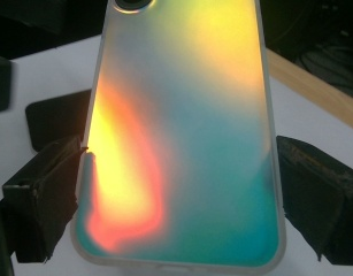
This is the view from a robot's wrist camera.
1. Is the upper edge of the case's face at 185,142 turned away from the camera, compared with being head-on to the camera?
yes
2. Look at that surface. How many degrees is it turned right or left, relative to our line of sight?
right by 4°
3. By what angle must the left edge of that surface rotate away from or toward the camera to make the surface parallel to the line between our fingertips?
turn it toward the camera by 4°
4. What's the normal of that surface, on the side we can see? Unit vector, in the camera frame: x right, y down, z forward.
(0.04, -0.32, -0.95)
